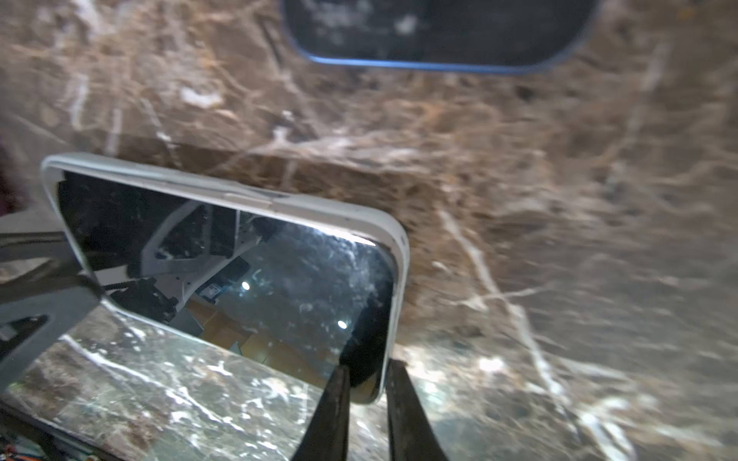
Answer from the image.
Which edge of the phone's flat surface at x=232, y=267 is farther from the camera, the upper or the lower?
The lower edge
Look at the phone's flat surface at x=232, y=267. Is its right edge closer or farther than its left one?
Closer
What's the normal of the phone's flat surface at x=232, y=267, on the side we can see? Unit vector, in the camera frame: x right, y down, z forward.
(-0.24, 0.38, -0.89)
